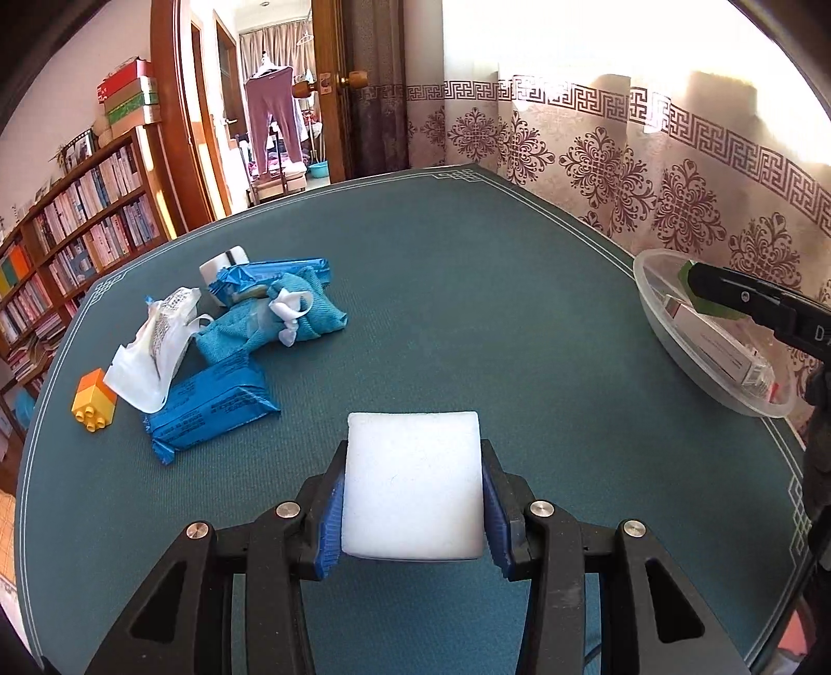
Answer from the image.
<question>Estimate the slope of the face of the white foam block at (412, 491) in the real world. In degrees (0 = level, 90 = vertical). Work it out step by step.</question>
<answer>Normal (right, down, forward): [-0.05, -0.58, -0.82]
Up: [-0.02, -0.71, -0.71]
Result: 10°</answer>
